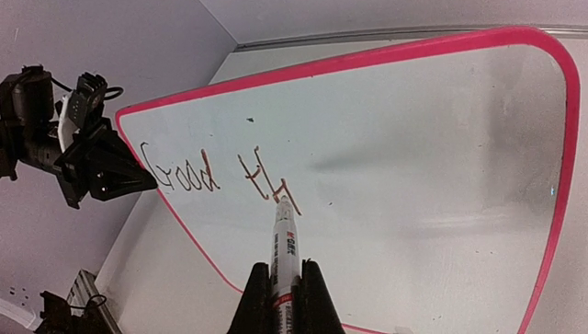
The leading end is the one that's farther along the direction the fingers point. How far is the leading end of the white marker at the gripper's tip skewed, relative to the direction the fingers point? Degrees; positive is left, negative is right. 0
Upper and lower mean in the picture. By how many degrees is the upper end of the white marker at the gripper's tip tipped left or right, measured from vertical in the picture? 1 degree right
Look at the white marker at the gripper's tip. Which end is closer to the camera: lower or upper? Lower
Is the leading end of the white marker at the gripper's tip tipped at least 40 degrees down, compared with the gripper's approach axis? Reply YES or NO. NO
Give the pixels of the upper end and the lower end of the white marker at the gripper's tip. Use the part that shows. (286,196) and (283,333)
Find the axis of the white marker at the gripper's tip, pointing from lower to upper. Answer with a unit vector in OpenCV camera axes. [-0.02, -0.23, 0.97]
